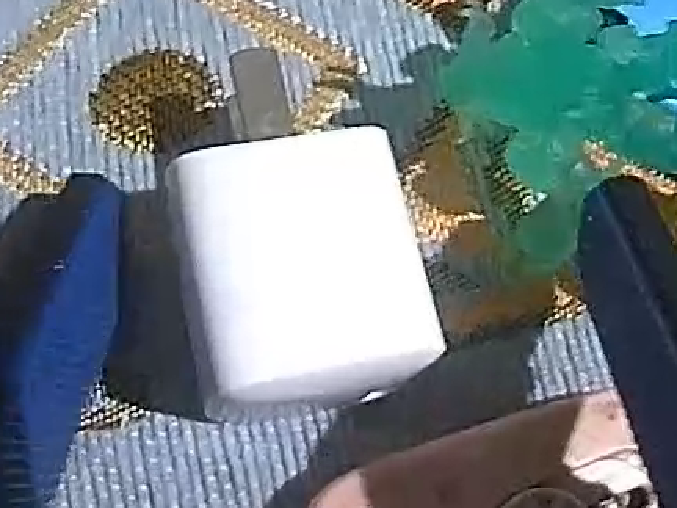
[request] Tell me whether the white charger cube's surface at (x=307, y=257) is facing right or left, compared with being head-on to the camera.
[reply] right
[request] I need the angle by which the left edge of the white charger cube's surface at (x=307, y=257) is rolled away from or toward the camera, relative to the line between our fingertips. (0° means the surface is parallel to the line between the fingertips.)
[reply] toward by 10°
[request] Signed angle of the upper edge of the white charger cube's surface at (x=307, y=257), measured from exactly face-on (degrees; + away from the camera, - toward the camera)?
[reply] 13
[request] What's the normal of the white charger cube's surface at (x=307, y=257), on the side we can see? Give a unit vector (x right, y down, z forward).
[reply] (0.18, -0.23, -0.96)
